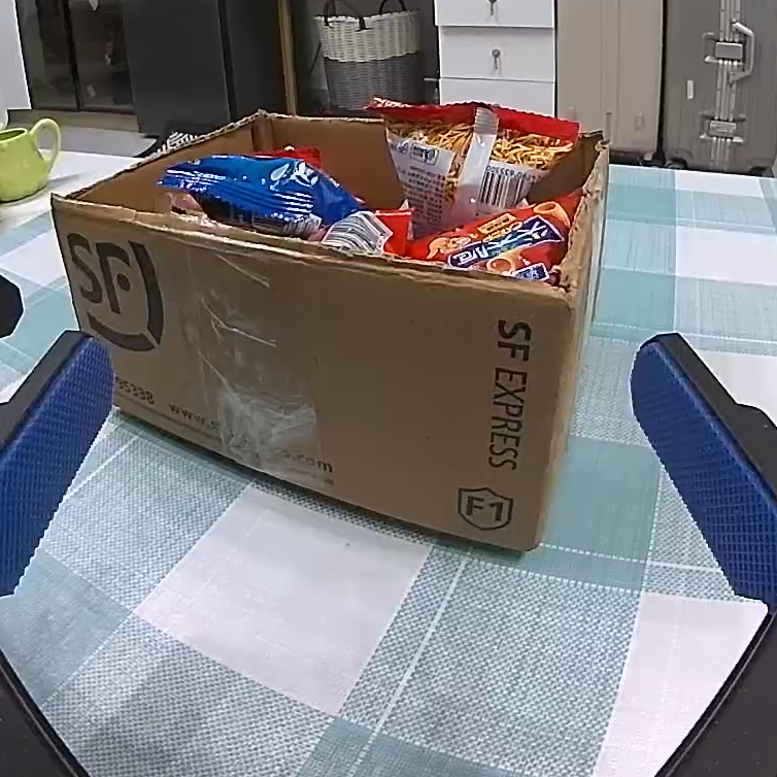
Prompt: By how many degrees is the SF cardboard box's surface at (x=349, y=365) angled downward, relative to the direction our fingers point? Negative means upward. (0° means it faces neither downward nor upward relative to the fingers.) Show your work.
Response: Normal (right, down, forward): (-0.42, 0.56, -0.72)
Fingers: (-0.03, -0.58, 0.81)
Result: 3

